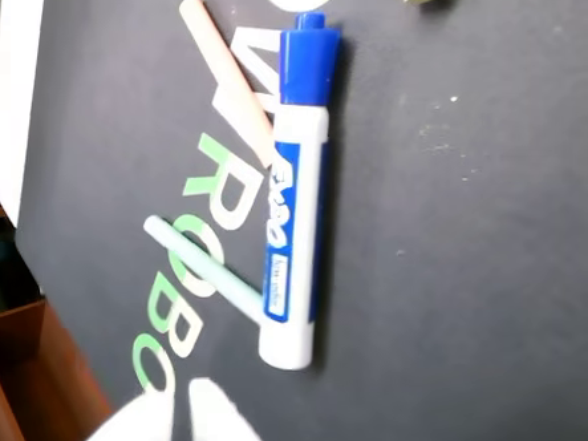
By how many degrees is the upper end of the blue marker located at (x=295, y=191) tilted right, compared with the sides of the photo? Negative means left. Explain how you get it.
Ends: upper (x=311, y=12); lower (x=281, y=368)
Result: 5
